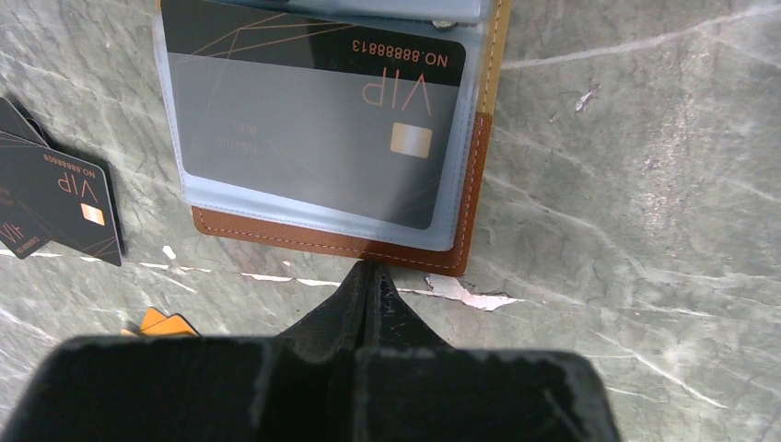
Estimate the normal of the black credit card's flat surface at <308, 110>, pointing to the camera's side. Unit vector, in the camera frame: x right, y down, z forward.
x=-0.18, y=0.45, z=-0.87
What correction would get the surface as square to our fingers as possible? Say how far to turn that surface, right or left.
Turn it 11 degrees right.
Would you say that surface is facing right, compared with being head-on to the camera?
Nope.
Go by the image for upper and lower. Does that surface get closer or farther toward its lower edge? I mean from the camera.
Farther.
